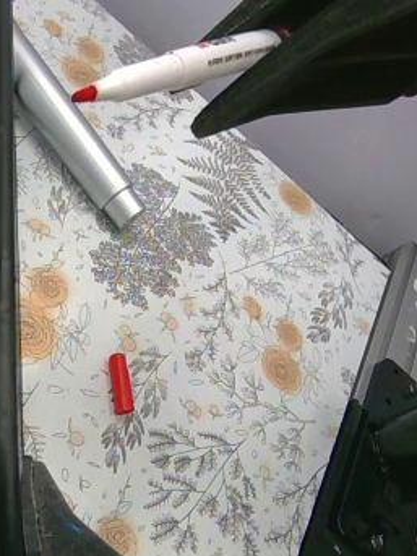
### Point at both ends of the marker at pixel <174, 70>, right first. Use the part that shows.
<287, 39> and <71, 98>

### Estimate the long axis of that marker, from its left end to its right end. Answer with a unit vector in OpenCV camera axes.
(0.66, -0.31, 0.69)

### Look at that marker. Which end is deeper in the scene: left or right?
Right

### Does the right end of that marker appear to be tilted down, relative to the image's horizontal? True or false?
False

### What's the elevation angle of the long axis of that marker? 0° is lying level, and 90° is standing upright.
10 degrees

